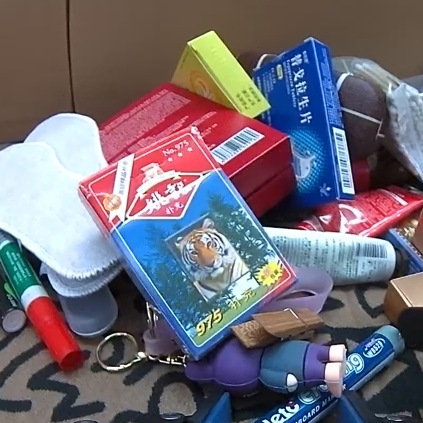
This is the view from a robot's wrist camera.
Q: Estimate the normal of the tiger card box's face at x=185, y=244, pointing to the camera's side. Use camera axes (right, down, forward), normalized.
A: [0.24, -0.41, -0.88]
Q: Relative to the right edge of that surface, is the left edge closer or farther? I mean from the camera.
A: Closer
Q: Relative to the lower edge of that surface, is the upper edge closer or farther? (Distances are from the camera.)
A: Farther
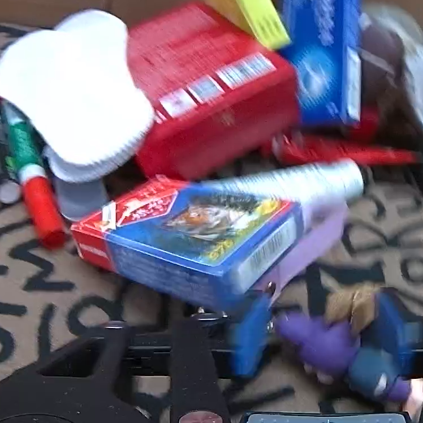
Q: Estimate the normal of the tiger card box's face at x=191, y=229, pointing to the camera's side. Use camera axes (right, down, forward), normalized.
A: [-0.17, -0.85, -0.49]
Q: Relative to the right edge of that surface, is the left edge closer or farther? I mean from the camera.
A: Farther
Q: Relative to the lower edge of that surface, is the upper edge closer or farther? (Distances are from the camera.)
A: Farther
